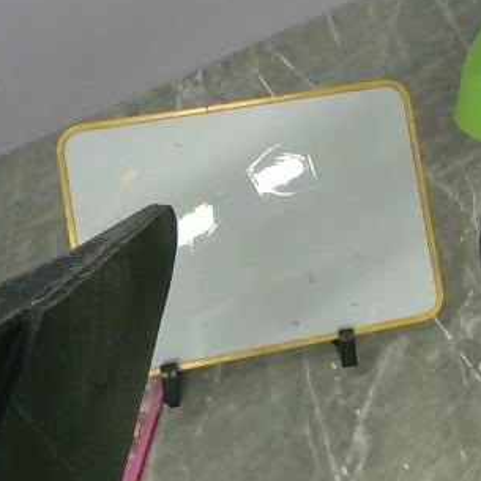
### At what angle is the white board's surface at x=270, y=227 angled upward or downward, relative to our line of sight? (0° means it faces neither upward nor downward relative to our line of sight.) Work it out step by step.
Normal (right, down, forward): x=0.00, y=0.08, z=-1.00
Result: 3° down

